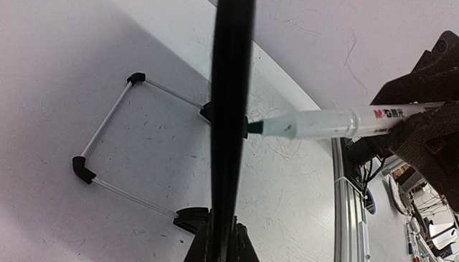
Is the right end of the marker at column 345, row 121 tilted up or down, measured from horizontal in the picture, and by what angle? 8° up
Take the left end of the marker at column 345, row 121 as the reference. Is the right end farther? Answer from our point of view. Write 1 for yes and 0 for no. 1
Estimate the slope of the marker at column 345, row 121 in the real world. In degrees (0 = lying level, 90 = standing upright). 33°
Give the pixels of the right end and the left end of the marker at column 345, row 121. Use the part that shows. column 444, row 106 and column 247, row 133
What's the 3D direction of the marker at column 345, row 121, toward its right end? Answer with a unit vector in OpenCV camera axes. (0.98, -0.09, 0.16)
